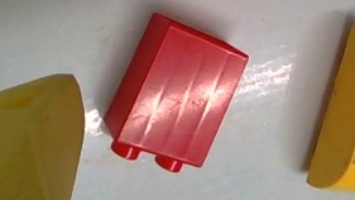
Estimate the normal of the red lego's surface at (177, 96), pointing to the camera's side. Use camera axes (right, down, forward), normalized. (0.35, 0.36, -0.87)
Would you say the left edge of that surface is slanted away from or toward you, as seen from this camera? Toward me
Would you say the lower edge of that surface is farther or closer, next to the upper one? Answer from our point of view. Farther
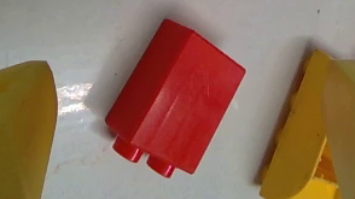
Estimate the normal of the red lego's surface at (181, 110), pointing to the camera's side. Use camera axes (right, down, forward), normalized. (0.59, 0.37, -0.72)
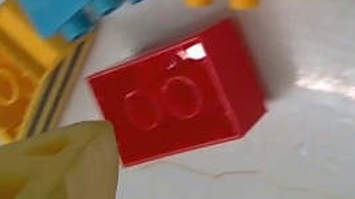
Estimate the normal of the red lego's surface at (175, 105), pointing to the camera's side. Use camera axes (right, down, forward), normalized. (-0.54, 0.34, -0.77)
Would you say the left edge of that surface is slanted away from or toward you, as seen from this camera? Away from me
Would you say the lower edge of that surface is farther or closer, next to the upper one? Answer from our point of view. Farther
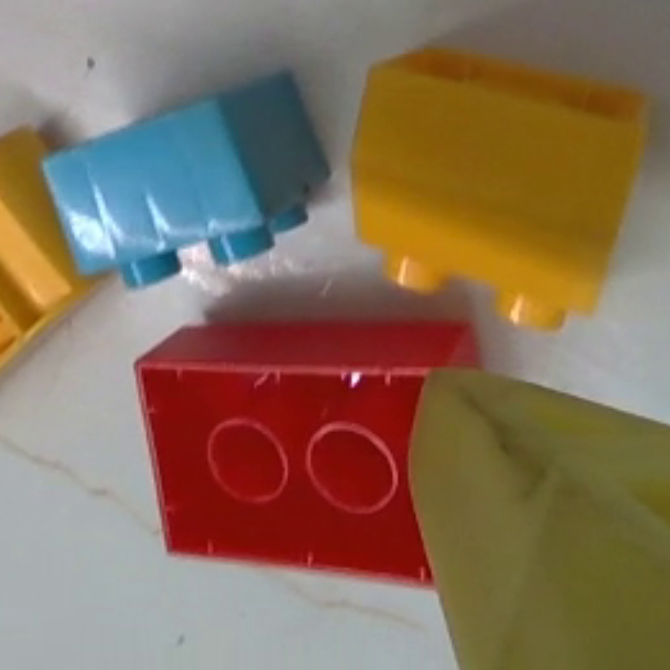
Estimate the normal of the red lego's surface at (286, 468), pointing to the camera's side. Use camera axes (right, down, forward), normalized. (-0.27, 0.29, -0.92)
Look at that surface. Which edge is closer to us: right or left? The right edge
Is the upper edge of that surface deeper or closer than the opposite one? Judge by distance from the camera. Closer
